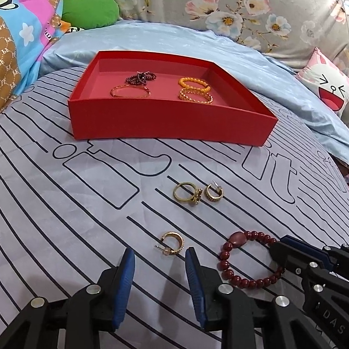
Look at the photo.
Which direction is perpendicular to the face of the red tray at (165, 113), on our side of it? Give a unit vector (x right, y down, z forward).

[0.18, 0.77, -0.61]

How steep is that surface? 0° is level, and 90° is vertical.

89°.

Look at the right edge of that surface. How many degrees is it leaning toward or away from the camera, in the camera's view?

11° away from the camera.

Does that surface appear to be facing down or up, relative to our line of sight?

Down.

